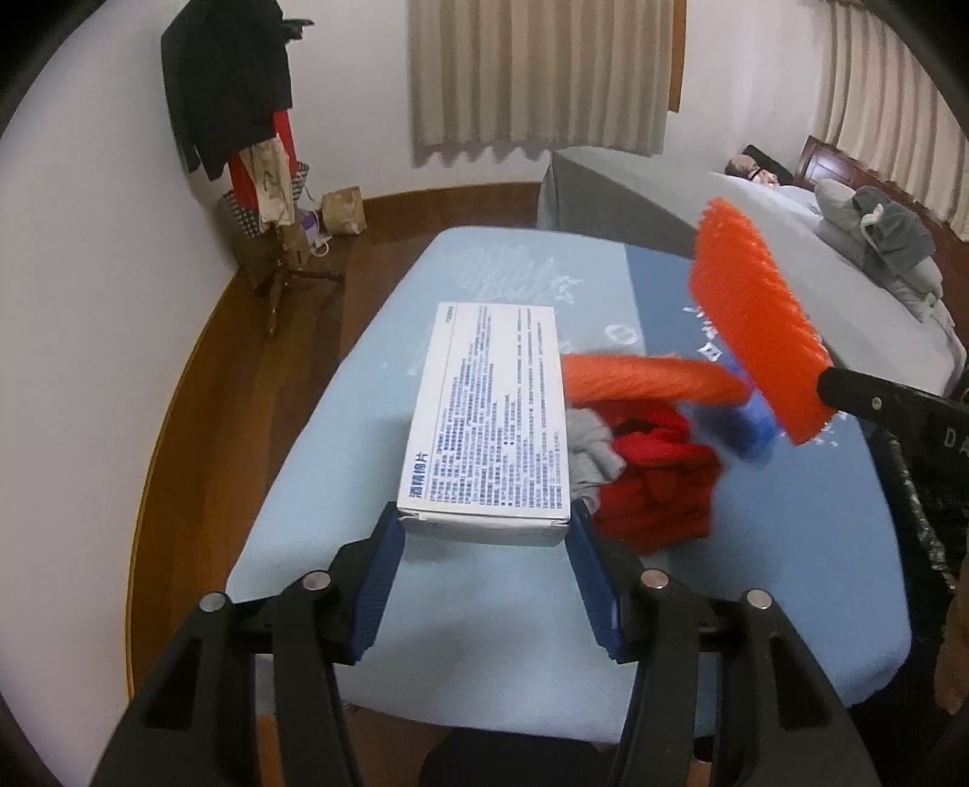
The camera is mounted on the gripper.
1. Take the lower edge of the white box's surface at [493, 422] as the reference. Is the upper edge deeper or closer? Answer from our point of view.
Deeper
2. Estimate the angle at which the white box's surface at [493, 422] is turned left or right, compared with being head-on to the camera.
Right by 4°
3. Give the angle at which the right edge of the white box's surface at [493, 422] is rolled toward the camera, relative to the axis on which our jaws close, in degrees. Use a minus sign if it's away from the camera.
-1
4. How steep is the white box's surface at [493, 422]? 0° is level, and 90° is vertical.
5°
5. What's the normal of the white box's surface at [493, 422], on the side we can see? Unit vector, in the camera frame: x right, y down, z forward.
x=0.03, y=-0.62, z=-0.78
